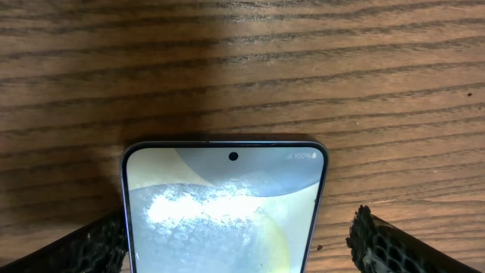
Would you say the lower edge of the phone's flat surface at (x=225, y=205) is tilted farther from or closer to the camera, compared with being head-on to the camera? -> farther
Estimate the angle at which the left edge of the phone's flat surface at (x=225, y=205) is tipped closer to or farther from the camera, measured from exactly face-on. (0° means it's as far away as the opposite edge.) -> closer by 9 degrees
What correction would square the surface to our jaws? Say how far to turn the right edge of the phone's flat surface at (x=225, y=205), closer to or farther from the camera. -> turn it closer to the camera by 11 degrees
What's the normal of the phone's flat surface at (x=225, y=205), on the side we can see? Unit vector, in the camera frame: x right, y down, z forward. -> (0.18, 0.33, -0.92)
